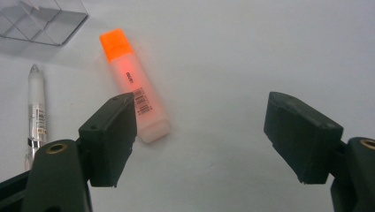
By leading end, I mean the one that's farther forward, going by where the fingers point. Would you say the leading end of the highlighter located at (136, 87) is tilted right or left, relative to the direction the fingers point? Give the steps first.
Ends: upper (107, 32); lower (161, 136)
Axis, lower to upper (right, down, forward): [-0.48, -0.74, 0.46]
Fingers: [-0.01, -0.31, 0.95]
Result: left
